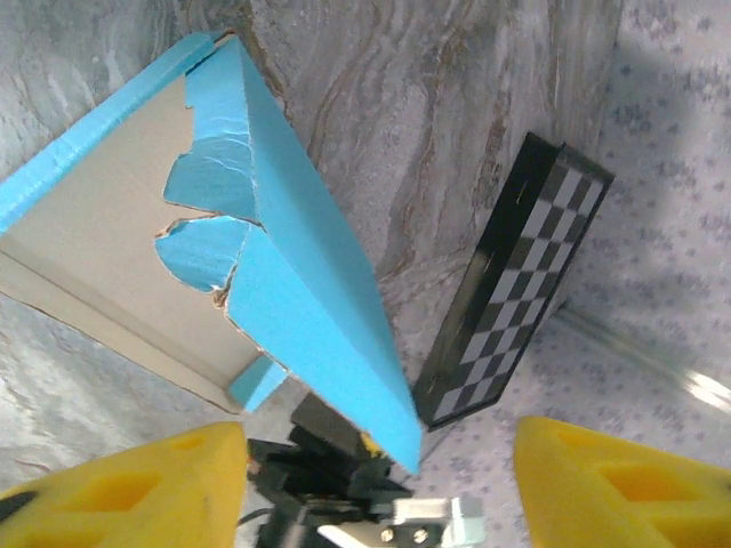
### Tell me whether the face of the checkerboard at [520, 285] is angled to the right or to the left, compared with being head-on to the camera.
Right

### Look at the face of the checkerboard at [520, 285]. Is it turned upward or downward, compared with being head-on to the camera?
Down

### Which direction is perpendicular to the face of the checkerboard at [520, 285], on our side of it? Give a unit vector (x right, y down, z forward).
[0.64, 0.45, -0.62]

